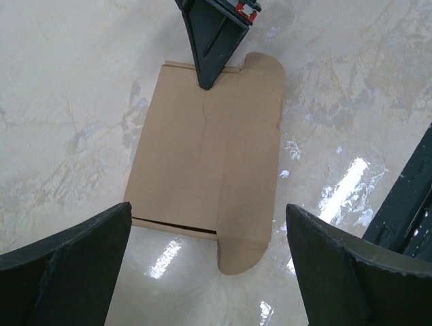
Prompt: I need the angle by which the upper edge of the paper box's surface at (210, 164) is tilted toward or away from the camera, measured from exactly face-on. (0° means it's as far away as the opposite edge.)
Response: away by 16 degrees

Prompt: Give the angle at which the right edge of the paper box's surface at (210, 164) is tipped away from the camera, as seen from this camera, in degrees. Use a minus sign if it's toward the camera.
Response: -8

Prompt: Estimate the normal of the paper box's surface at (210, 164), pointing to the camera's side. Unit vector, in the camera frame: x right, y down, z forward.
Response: [-0.11, -0.28, -0.95]

